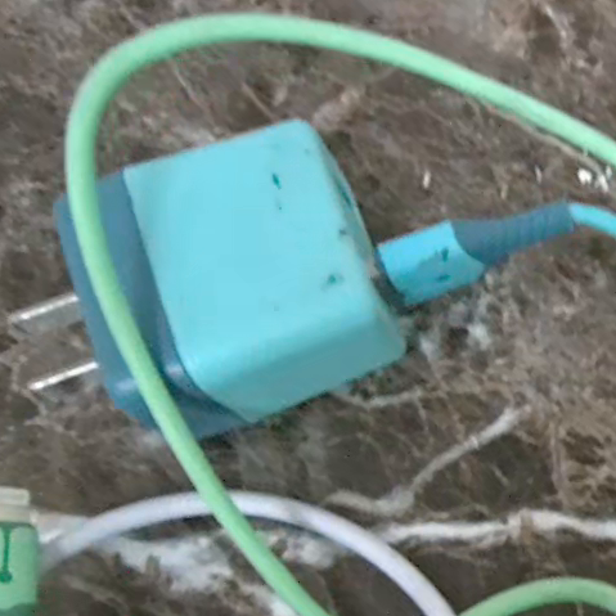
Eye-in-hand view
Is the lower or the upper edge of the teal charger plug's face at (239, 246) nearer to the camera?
lower
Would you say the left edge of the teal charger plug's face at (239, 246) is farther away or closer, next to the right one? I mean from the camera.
farther away
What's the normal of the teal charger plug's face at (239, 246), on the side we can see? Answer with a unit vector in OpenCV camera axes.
[-0.31, -0.38, -0.87]
